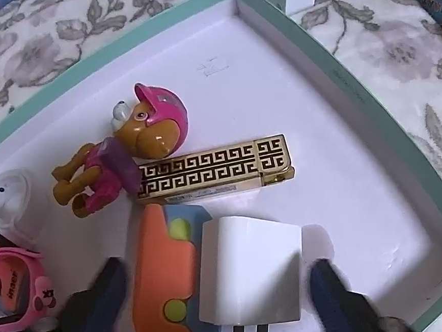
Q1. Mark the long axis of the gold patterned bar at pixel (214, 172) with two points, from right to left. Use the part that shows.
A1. (292, 157) and (135, 188)

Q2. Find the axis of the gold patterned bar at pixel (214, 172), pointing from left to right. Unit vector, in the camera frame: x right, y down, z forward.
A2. [0.98, -0.19, -0.07]

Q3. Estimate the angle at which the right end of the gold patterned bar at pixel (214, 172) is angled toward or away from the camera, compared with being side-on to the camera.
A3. toward by 6°

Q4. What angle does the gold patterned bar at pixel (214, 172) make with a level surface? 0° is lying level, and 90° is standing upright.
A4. 0°

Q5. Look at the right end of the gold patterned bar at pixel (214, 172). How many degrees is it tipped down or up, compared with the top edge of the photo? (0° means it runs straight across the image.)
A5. up by 11°

